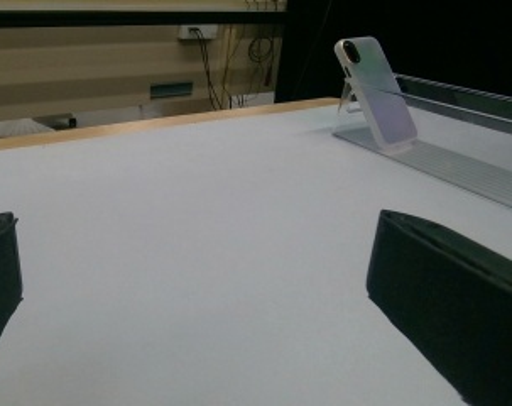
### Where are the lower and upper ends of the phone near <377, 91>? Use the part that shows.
<401, 148> and <352, 33>

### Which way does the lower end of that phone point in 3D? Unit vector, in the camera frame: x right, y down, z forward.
x=0.27, y=0.94, z=-0.21

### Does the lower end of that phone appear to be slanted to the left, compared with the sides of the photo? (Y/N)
N

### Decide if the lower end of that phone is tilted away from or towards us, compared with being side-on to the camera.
Towards.

